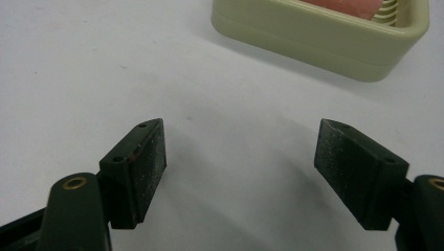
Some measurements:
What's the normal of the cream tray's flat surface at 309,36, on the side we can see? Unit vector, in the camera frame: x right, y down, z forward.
(-0.38, 0.76, -0.53)

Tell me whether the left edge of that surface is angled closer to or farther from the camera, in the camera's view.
Farther

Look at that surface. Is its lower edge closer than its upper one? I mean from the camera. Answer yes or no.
No

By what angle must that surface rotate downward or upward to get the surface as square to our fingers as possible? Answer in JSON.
{"turn": "up", "degrees": 38}

